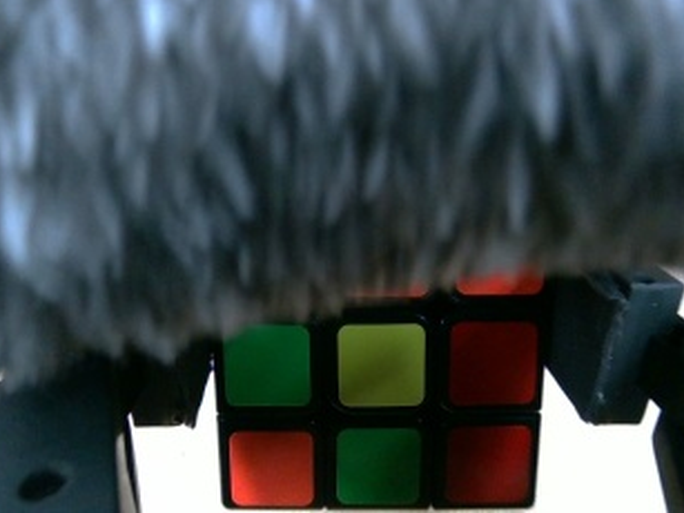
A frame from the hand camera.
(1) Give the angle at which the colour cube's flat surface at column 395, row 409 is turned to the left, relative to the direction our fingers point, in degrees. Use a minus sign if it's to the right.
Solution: -1
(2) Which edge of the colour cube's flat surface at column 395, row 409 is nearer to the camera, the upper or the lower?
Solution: Upper.
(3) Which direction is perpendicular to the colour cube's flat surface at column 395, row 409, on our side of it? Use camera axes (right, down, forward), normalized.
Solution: x=0.03, y=0.19, z=-0.98
